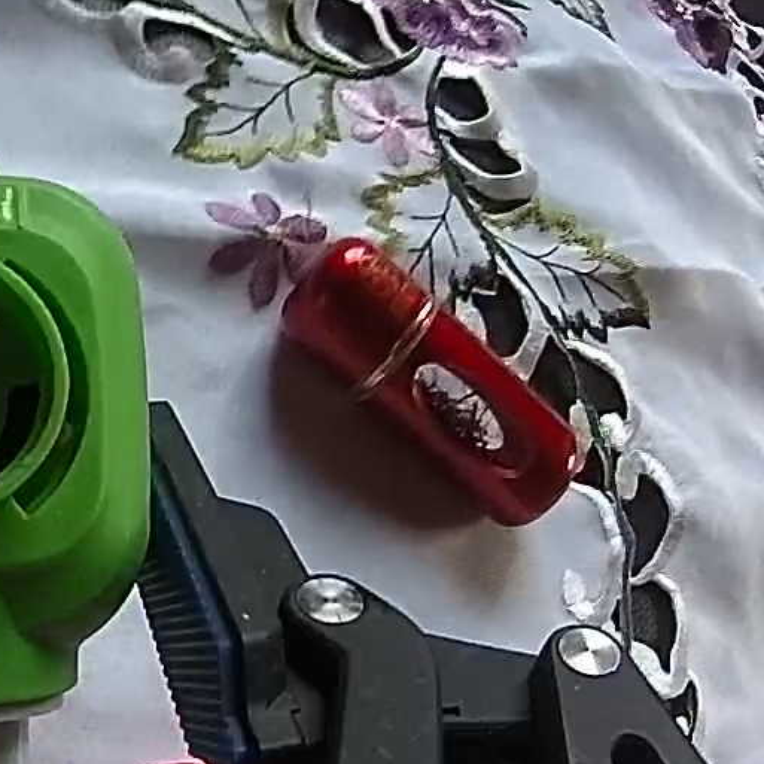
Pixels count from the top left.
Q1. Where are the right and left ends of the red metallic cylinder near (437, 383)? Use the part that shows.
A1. (562, 495) and (307, 272)

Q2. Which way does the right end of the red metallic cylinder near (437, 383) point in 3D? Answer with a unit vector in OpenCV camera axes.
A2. [0.76, 0.63, 0.18]

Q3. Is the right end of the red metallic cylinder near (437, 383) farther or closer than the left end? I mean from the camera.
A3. Farther.

